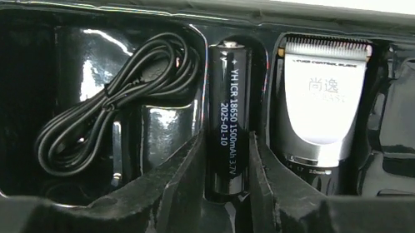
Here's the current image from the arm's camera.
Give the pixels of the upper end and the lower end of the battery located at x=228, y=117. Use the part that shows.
x=229, y=41 and x=226, y=196
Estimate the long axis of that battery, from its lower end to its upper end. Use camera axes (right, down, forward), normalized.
(0.00, -0.95, -0.31)
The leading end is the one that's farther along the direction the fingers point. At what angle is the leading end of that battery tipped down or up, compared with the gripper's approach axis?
Up by 55 degrees.
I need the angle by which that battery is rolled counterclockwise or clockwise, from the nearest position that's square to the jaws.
Clockwise by 2 degrees.
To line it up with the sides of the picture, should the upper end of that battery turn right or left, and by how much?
Turn it left by 1 degree.
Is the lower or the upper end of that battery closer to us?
Upper.
